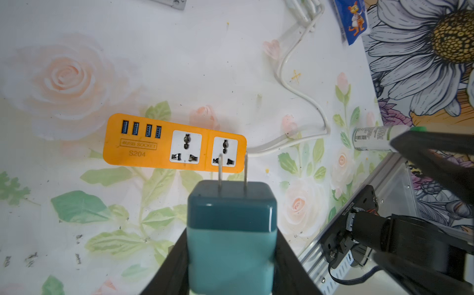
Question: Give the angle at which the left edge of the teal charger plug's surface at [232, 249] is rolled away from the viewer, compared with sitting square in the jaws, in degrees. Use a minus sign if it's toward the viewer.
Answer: 2

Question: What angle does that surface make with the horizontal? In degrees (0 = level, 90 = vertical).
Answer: 27 degrees

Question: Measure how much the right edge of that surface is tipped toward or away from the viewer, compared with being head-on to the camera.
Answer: 2 degrees toward the viewer

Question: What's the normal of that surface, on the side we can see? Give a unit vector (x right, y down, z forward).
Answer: [-0.01, 0.02, -1.00]

